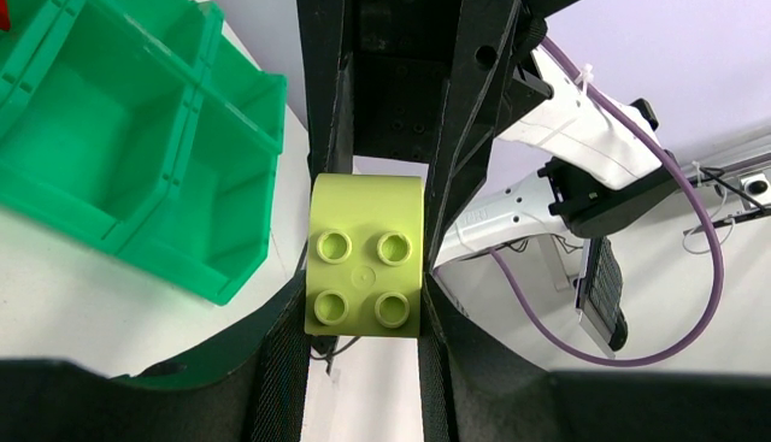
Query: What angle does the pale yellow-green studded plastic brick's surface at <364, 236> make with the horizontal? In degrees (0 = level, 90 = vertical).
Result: 63°.
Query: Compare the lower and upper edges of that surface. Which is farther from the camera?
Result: The upper edge.
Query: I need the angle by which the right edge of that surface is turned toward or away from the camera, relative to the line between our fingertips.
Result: 0°.
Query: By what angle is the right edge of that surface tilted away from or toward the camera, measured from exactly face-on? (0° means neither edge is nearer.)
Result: Toward the camera by 3°.
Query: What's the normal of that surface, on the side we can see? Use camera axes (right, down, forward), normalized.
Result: x=0.00, y=-0.21, z=-0.98
